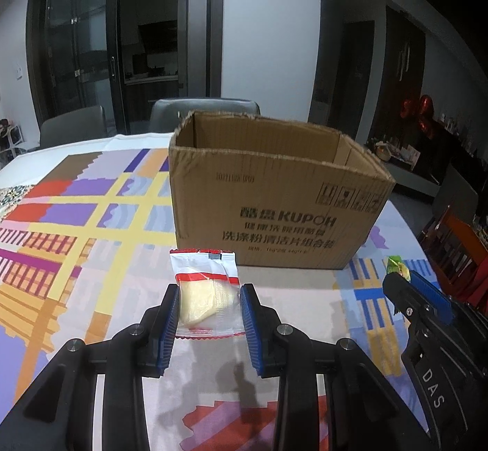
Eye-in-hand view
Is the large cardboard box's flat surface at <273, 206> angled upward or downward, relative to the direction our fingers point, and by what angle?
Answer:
downward by 31°
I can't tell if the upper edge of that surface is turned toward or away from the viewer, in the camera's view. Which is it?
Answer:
toward the viewer
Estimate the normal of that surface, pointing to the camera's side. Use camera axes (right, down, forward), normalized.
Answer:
(0.02, 0.69, -0.72)
